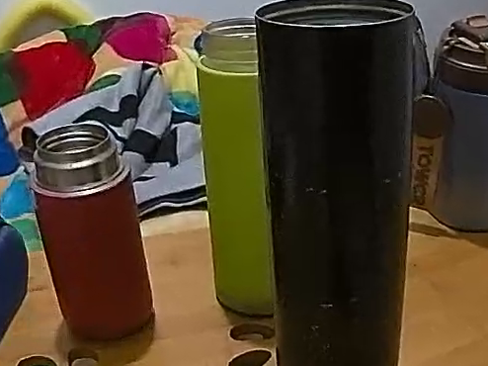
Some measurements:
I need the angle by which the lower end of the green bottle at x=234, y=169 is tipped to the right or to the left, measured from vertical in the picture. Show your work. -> Ends: lower x=247, y=319; upper x=223, y=19
Result: To the right by 4 deg.
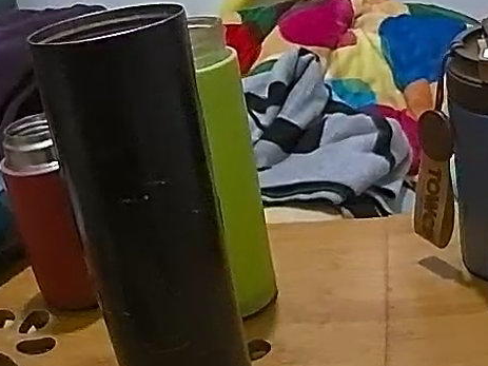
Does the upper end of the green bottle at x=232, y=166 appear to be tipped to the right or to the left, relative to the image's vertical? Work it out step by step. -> Ends: upper x=208, y=15; lower x=257, y=316
Result: To the left.
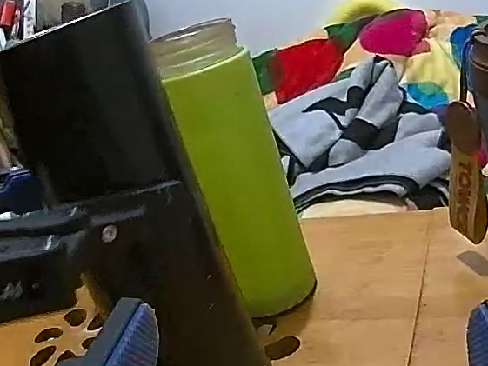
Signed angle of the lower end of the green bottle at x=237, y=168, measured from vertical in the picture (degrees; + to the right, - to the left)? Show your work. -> Ends: lower x=290, y=309; upper x=187, y=26
Result: 20
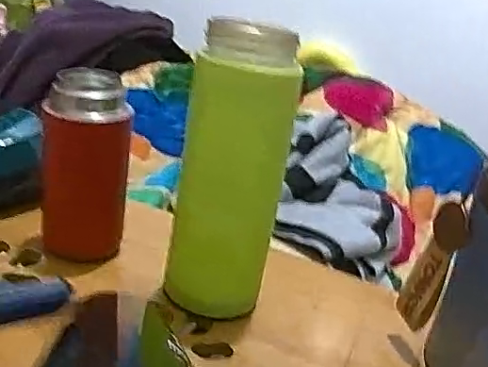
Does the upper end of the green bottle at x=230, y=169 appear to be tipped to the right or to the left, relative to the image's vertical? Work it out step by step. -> Ends: upper x=250, y=21; lower x=206, y=317
Result: To the right.
